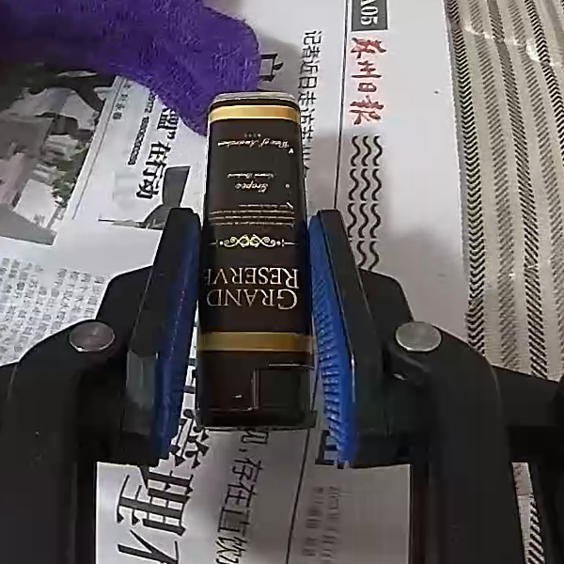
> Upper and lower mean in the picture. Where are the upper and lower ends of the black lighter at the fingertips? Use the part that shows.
x=255, y=91 and x=251, y=429
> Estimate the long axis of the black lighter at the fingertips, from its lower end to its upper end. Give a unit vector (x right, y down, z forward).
[-0.01, -0.94, 0.34]
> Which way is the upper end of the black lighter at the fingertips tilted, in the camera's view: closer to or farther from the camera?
Farther from the camera.
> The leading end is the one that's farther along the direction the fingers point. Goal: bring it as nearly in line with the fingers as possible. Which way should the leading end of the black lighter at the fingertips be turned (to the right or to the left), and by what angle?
Turn it 1 degree to the left.
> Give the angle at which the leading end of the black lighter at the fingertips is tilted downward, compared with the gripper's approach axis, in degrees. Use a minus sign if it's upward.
-35
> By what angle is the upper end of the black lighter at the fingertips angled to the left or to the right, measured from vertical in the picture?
1 degree to the right.
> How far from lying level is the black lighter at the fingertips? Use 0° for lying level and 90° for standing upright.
4 degrees.
